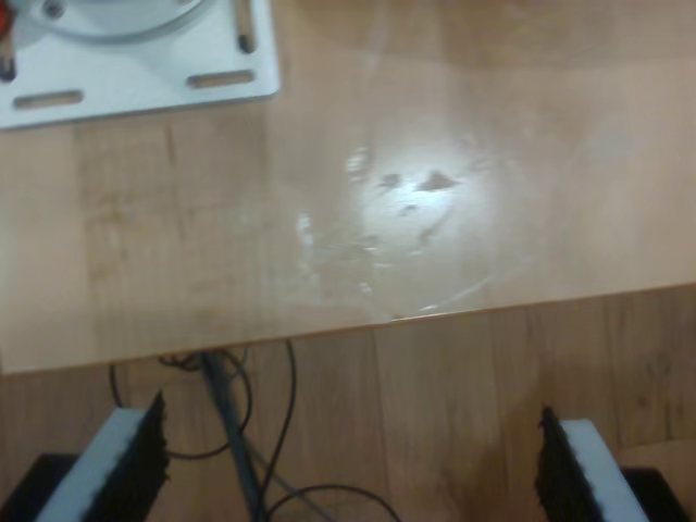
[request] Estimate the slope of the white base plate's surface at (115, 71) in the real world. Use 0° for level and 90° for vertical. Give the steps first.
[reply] Normal (right, down, forward): x=0.11, y=0.01, z=-0.99
Up: x=0.10, y=0.02, z=-1.00
Result: 1°.
